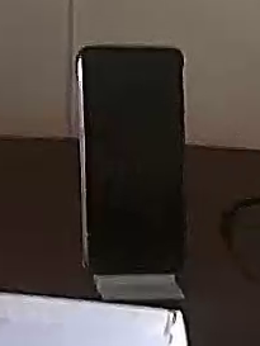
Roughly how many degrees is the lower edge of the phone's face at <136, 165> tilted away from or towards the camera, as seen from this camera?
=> 0 degrees
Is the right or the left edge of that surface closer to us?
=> Left
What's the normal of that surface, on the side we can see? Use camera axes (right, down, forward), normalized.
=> [0.16, 0.01, -0.99]
